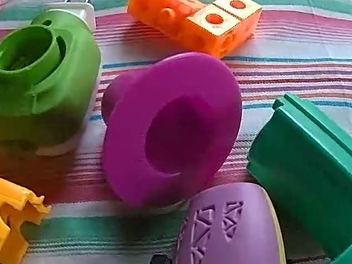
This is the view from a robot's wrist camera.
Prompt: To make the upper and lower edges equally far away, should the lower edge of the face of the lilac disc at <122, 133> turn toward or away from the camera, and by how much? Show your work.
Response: Normal (right, down, forward): (0.57, 0.36, -0.74)
Result: Turn it toward the camera by 24 deg.

